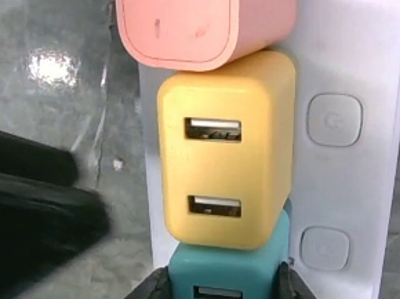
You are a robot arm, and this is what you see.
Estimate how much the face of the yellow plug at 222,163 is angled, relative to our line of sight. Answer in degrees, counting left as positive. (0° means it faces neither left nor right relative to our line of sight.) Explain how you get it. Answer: Normal (right, down, forward): x=-0.27, y=0.30, z=-0.91
Result: 14
